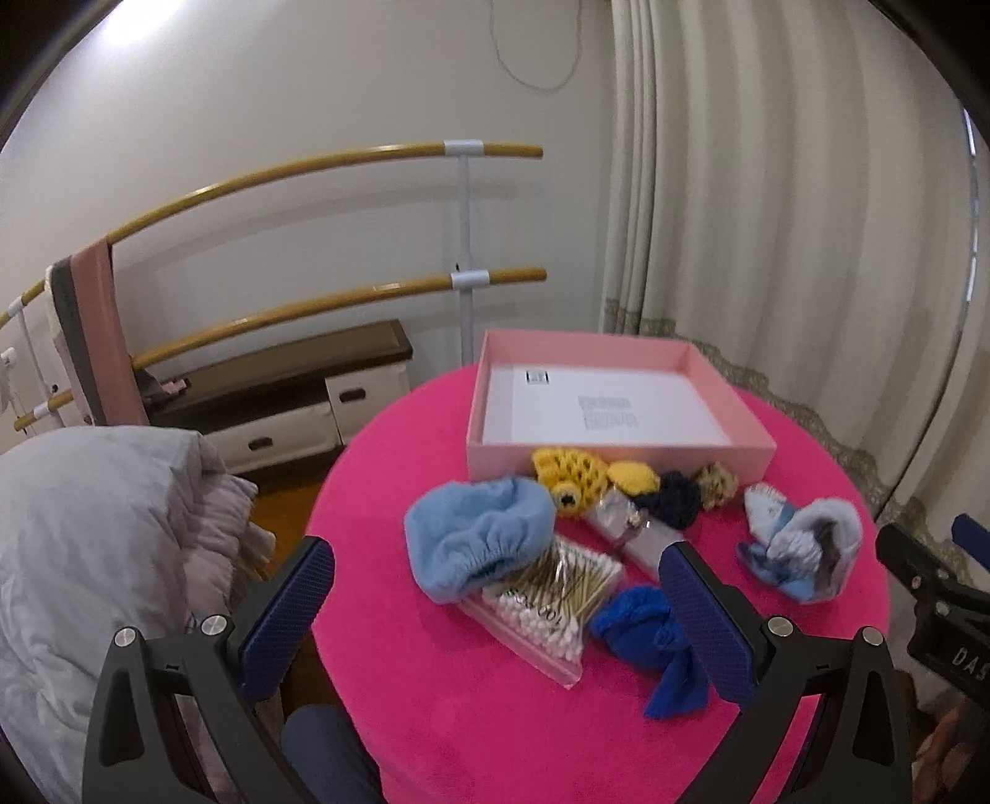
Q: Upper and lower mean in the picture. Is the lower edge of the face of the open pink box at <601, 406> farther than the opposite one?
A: No
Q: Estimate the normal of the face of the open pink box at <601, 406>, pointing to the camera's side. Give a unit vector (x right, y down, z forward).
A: [-0.01, -0.85, -0.52]
